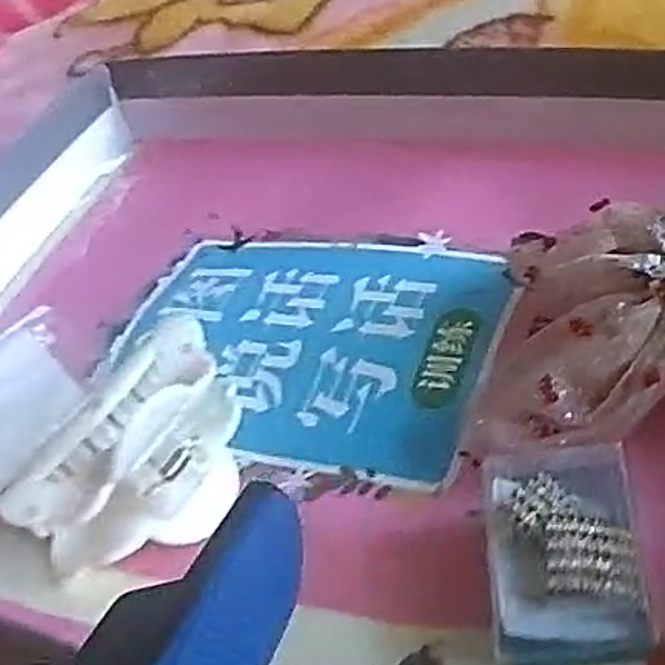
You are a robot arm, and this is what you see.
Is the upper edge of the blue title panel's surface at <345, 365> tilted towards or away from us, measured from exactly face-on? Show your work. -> Normal (right, down, forward): x=-0.30, y=-0.67, z=-0.68
Result: Away from us
